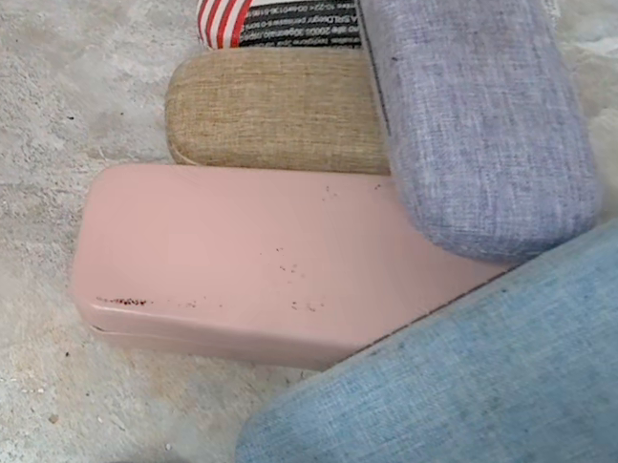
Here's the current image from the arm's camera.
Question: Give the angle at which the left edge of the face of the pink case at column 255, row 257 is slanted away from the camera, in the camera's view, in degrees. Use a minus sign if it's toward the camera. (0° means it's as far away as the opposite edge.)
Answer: -1

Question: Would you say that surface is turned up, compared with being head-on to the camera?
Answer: yep

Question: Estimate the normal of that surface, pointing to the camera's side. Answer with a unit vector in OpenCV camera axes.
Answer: x=0.07, y=-0.46, z=-0.88

